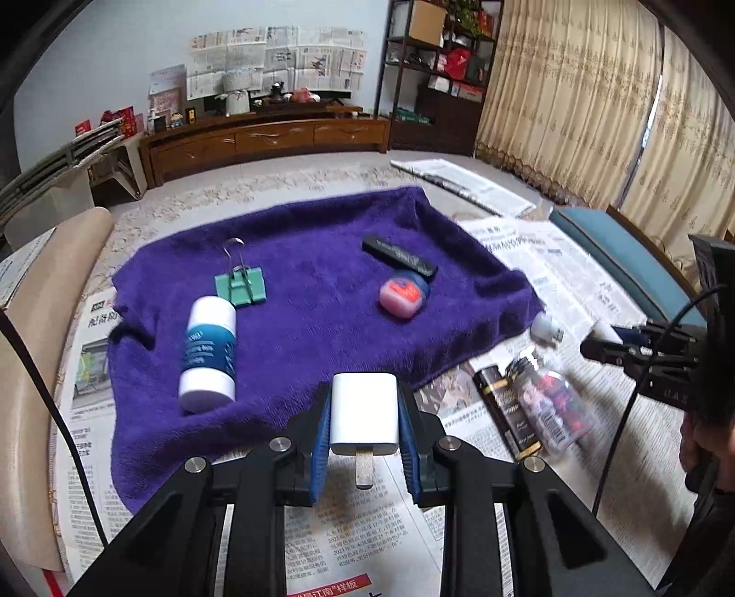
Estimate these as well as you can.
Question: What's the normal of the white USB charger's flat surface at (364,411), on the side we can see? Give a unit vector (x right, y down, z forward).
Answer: x=0.00, y=-0.64, z=-0.77

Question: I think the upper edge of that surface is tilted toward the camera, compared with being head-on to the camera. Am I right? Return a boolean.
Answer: False

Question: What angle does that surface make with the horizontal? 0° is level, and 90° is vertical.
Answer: 10 deg

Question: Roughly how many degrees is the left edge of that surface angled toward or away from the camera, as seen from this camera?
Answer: Away from the camera by 1 deg

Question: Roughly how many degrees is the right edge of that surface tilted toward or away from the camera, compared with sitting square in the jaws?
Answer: Toward the camera by 2 deg

